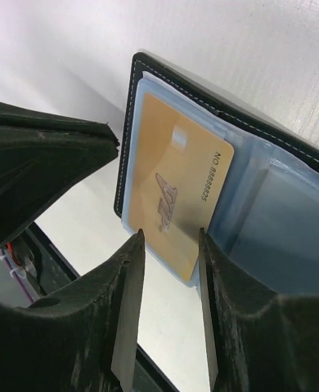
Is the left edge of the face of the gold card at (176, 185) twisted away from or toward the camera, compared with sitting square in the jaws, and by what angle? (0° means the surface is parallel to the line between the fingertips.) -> away by 44 degrees
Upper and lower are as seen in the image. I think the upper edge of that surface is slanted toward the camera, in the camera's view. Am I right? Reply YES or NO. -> YES
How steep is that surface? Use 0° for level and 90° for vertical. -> 2 degrees
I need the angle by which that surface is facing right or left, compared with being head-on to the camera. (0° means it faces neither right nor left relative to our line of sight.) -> left by 48 degrees
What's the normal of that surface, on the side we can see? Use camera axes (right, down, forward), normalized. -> [-0.74, 0.31, -0.59]
